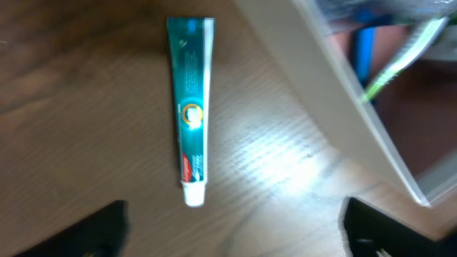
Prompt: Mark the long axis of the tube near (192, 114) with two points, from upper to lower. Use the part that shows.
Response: (191, 16) and (193, 207)

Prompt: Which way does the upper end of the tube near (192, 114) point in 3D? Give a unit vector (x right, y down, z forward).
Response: x=0.02, y=-0.98, z=-0.19

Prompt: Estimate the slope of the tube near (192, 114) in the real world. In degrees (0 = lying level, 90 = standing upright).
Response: 6 degrees.

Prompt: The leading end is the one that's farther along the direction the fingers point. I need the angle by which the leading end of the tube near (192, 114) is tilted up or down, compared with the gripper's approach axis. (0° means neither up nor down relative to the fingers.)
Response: Up by 75 degrees.

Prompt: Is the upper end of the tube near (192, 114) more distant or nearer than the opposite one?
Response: Nearer.

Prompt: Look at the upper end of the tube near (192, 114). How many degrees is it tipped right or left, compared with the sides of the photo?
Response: Left by 1 degree.

